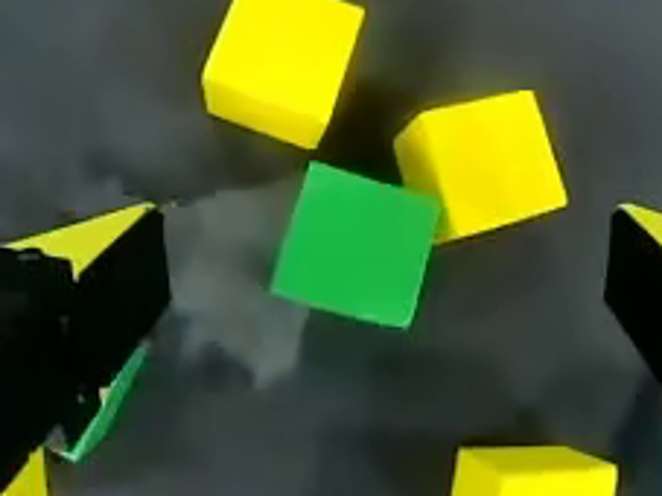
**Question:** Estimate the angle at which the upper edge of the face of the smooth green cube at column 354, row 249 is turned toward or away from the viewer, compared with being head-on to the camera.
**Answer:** 2 degrees away from the viewer

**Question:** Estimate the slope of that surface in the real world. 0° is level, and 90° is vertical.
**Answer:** 2 degrees

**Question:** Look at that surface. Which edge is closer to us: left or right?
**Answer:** the left edge

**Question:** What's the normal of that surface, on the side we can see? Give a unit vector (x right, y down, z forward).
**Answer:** (0.11, -0.04, -0.99)

